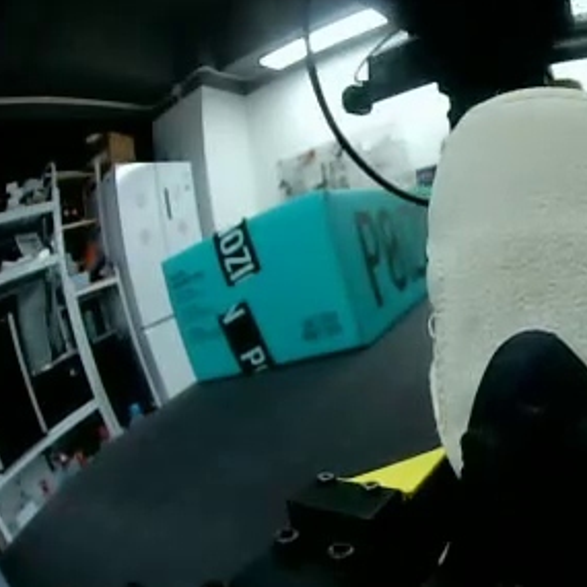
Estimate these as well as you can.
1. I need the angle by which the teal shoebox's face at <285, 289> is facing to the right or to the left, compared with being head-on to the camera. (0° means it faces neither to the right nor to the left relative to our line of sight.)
34 degrees left.
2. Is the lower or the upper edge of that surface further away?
Lower.
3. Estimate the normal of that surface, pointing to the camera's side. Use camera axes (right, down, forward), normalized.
[-0.53, 0.28, -0.80]
